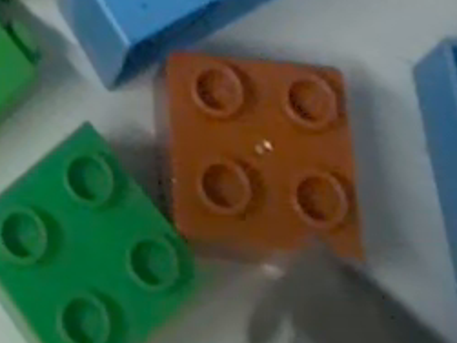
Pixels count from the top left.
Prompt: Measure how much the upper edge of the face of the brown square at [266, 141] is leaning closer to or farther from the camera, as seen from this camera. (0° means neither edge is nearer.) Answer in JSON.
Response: {"direction": "farther", "degrees": 13}

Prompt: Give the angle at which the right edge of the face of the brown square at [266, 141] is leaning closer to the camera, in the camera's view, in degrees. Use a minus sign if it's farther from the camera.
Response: -15

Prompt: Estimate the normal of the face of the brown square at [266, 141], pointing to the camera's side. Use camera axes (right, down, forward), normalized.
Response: x=0.23, y=-0.20, z=-0.95

